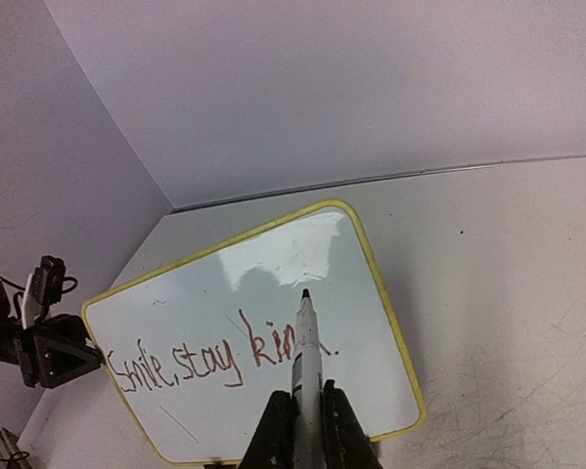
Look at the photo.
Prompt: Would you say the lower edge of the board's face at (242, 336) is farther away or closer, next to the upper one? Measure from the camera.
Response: farther away

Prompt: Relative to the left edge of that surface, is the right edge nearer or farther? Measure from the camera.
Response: nearer

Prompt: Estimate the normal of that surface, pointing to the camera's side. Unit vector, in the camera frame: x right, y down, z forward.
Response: [-0.26, 0.13, -0.96]

